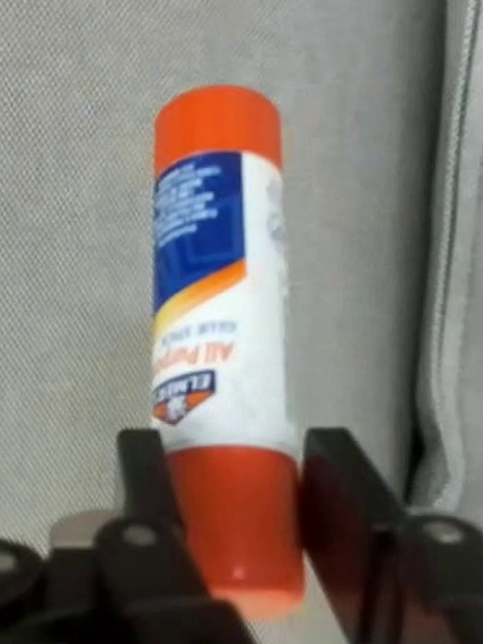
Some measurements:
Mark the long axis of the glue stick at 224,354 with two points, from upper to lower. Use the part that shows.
207,86 and 241,617
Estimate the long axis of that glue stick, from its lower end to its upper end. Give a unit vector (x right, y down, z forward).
[-0.07, -0.91, 0.42]
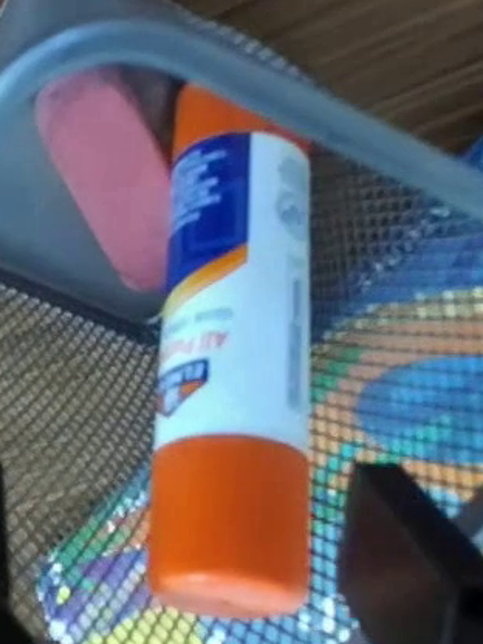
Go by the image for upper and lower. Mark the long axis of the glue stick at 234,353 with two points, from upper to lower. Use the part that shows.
243,83 and 225,616
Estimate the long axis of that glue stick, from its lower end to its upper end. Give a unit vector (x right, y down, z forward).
[0.02, -0.90, 0.44]
